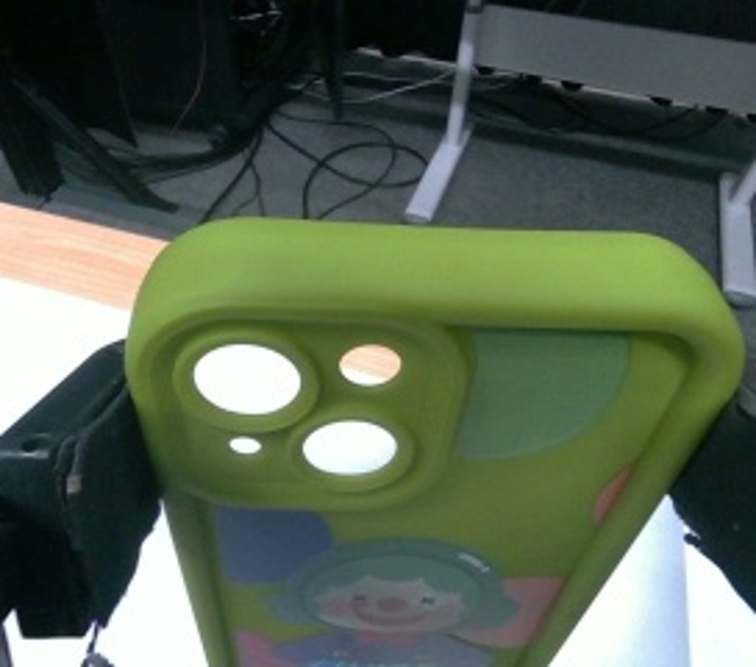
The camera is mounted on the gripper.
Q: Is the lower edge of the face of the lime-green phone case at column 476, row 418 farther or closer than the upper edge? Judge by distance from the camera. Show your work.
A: Normal (right, down, forward): x=0.04, y=0.61, z=-0.79
Result: farther
